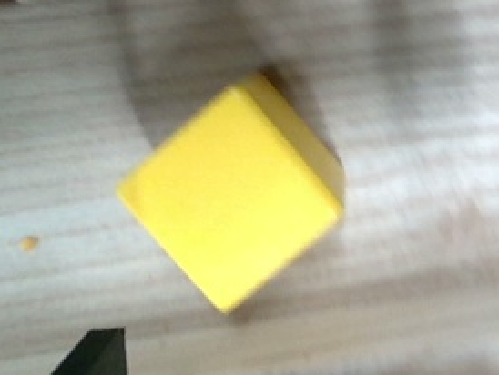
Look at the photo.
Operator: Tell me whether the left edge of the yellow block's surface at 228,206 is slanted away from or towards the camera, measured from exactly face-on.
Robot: away from the camera
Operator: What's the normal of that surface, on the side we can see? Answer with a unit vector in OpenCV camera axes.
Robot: [-0.16, 0.20, -0.97]
